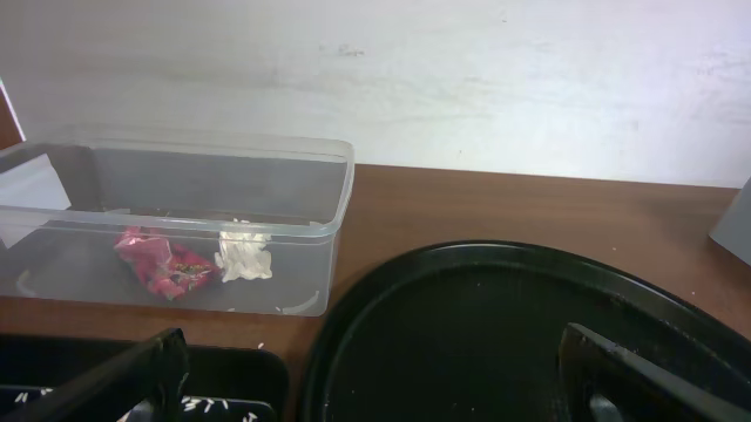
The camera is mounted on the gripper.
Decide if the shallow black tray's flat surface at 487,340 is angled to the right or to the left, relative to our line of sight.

to the right

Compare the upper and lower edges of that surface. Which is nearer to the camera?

the lower edge

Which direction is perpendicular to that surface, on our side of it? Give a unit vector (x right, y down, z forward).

[0.07, -0.86, -0.51]

